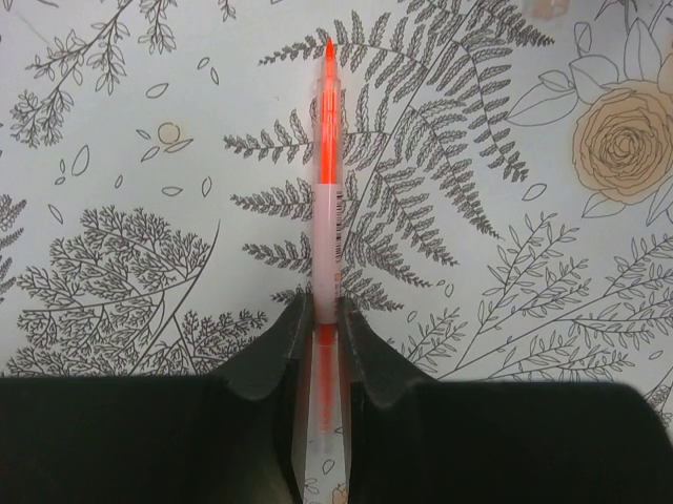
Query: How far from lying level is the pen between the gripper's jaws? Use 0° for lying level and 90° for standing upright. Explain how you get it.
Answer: Ends: lower (325, 432); upper (329, 39)
Axis, upper to lower (right, down, forward): (-0.01, 0.98, 0.19)
Up: (0.04, 0.19, -0.98)
Result: 0 degrees
